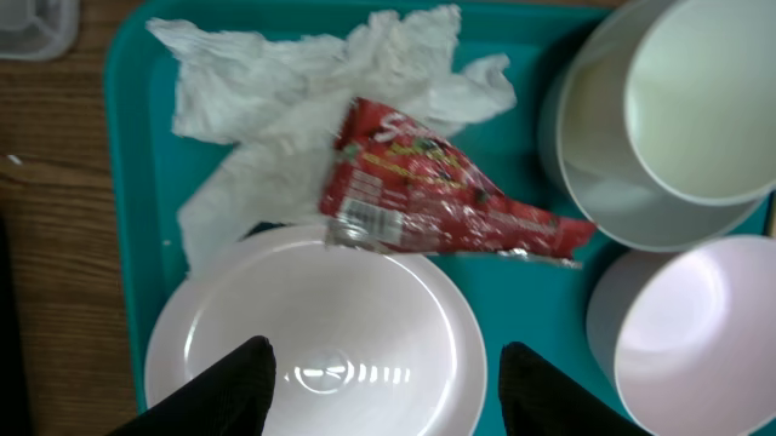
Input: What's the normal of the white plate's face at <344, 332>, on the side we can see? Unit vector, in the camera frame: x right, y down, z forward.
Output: (0.09, 0.16, -0.98)
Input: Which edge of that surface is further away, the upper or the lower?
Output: Lower
